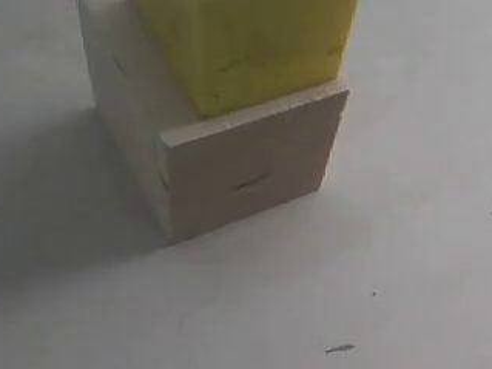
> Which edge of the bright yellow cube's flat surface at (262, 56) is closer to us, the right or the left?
Left
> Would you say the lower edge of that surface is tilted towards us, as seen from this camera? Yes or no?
No
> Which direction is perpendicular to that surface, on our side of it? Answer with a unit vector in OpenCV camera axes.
(0.42, 0.78, -0.46)
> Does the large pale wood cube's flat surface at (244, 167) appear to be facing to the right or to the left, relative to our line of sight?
Right
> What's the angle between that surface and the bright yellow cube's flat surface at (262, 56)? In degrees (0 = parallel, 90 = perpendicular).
2 degrees
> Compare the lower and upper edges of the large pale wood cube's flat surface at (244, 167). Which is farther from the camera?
Lower
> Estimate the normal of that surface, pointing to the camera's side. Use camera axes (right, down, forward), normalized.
(0.44, 0.79, -0.43)
